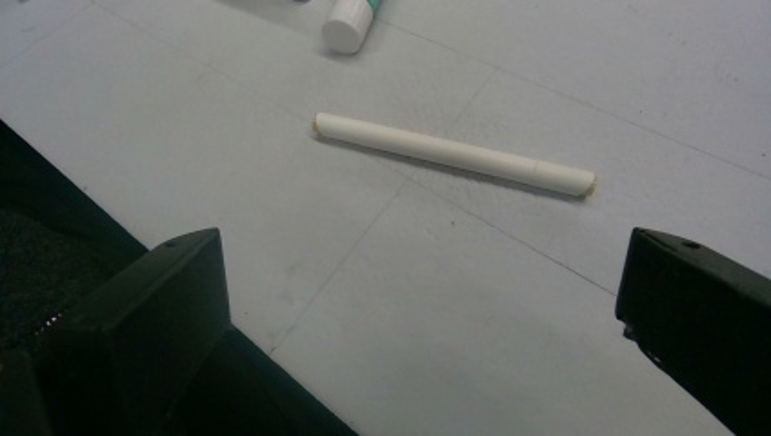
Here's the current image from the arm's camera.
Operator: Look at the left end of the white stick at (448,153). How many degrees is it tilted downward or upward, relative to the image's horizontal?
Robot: 13° up.
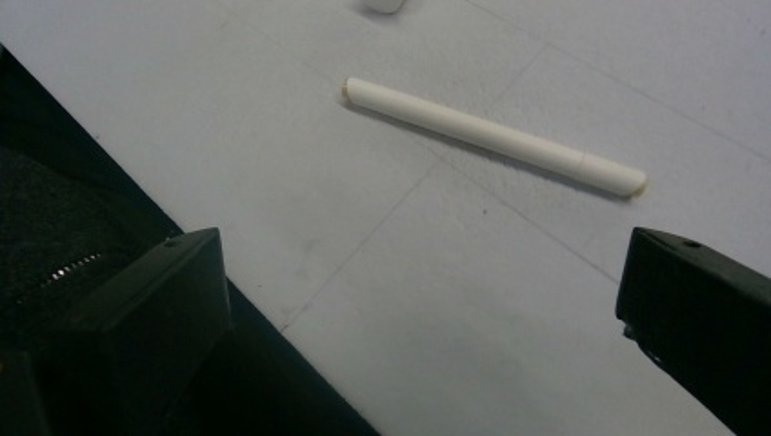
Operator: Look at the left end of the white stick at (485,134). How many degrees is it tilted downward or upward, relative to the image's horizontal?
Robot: 18° up.
